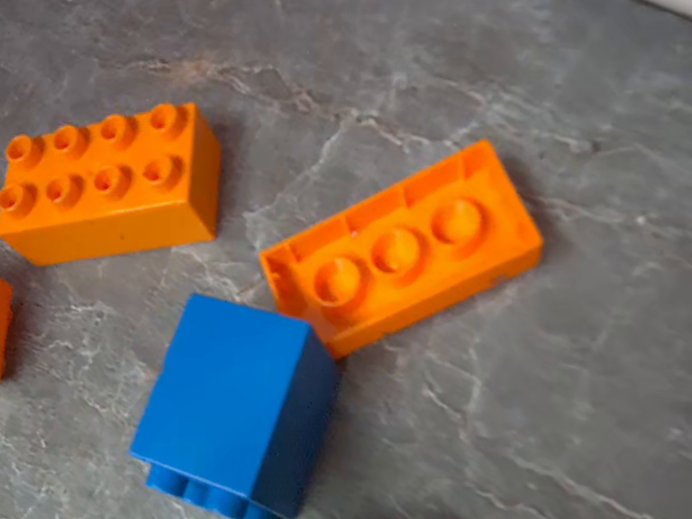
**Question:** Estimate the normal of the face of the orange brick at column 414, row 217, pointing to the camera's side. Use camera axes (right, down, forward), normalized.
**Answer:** x=-0.28, y=-0.44, z=-0.85

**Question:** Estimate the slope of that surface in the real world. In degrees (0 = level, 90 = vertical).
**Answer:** 5°

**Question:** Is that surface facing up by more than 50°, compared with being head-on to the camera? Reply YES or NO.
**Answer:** NO

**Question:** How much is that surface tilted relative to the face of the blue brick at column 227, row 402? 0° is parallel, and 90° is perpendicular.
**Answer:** 5°

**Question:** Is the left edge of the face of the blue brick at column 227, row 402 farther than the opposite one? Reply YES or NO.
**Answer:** YES

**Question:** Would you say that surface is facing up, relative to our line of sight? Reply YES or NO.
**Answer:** YES

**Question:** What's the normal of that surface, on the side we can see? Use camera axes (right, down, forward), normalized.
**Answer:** x=-0.22, y=-0.50, z=-0.84

